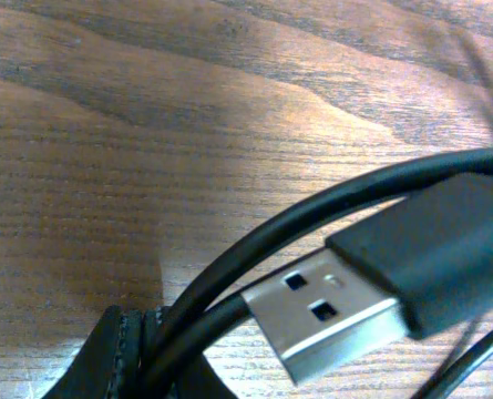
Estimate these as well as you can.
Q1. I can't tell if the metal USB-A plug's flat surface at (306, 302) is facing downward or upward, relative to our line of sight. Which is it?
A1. up

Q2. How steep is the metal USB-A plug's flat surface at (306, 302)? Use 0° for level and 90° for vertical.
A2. 67 deg

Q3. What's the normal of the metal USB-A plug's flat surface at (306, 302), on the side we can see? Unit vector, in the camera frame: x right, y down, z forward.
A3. (-0.24, -0.72, -0.66)

